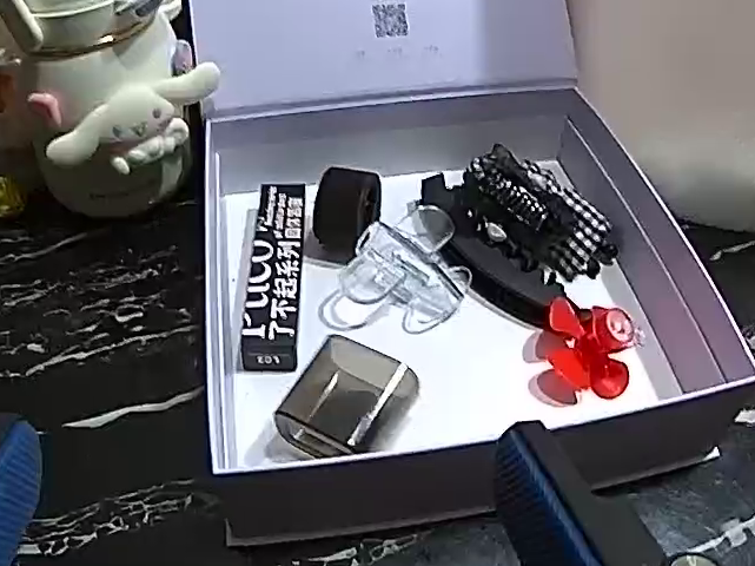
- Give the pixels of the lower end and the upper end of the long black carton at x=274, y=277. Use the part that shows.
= x=266, y=372 and x=282, y=182
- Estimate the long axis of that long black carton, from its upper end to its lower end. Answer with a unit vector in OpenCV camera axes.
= [0.04, 0.74, -0.67]
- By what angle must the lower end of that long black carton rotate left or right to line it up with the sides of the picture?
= turn it right by 5°
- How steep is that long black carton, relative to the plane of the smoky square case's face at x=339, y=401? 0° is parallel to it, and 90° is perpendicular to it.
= 5°
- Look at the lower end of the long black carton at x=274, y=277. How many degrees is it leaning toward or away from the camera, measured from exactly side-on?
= toward the camera by 44°
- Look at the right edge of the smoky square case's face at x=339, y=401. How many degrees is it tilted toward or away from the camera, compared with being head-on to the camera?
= toward the camera by 2°
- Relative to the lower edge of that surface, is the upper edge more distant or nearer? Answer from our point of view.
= more distant
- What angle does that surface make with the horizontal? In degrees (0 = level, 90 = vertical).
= 6°
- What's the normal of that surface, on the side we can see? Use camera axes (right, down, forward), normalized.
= [0.01, -0.61, -0.79]
